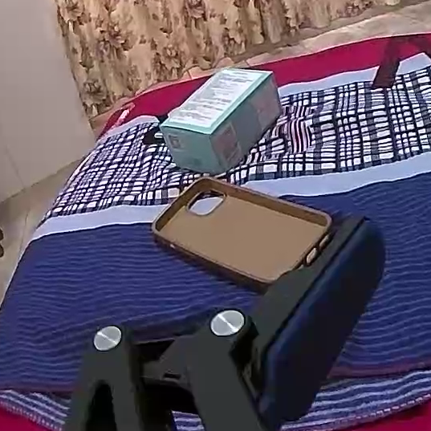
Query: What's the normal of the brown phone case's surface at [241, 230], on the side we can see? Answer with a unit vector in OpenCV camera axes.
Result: x=-0.37, y=-0.77, z=-0.53
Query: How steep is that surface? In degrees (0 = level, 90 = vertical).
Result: 2 degrees.
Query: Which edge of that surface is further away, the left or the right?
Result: Left.
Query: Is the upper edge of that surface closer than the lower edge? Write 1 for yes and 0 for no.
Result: 0
